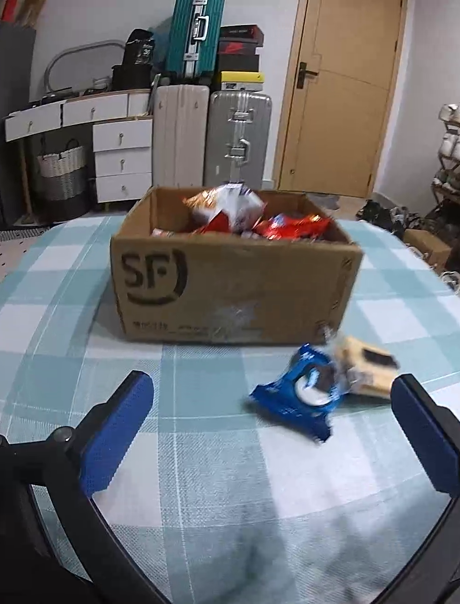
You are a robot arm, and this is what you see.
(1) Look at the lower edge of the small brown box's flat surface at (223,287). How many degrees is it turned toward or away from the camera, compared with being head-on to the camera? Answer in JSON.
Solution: {"direction": "away", "degrees": 34}
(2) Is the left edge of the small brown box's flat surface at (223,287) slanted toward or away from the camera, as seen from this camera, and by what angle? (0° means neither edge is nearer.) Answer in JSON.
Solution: {"direction": "none", "degrees": 0}
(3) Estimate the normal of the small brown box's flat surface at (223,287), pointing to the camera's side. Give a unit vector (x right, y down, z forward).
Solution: x=0.02, y=0.59, z=-0.80
